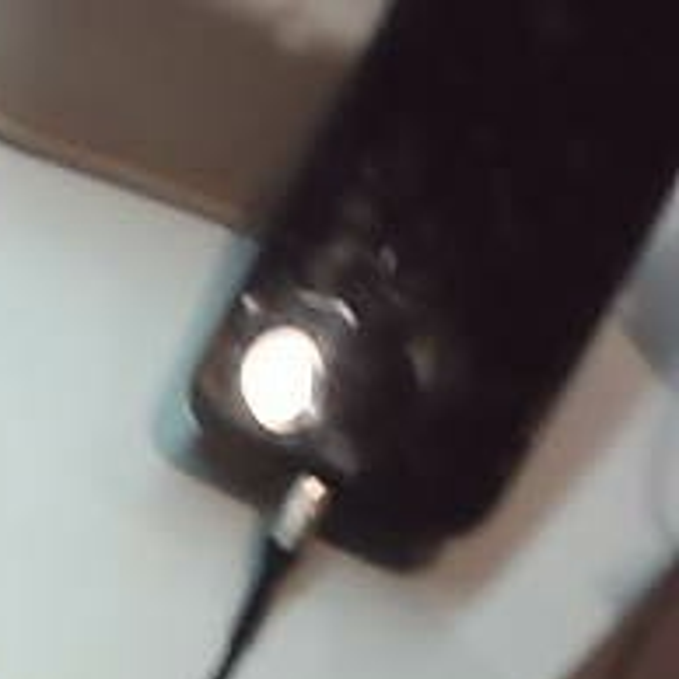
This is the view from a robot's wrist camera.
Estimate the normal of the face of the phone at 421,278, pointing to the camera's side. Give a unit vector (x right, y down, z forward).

x=0.33, y=-0.33, z=-0.89

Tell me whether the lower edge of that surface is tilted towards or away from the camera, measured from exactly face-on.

Towards the camera

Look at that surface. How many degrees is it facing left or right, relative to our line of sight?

23 deg right

